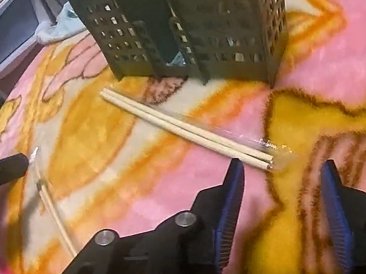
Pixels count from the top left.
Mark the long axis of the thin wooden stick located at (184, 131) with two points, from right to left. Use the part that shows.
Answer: (270, 167) and (101, 91)
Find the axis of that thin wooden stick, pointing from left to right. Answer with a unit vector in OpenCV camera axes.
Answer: x=0.72, y=0.32, z=-0.62
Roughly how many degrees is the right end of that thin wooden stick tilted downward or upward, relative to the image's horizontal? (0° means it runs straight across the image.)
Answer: 24° downward
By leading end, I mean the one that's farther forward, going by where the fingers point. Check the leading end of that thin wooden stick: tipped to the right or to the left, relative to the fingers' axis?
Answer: to the left
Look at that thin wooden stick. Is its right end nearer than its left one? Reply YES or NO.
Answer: YES
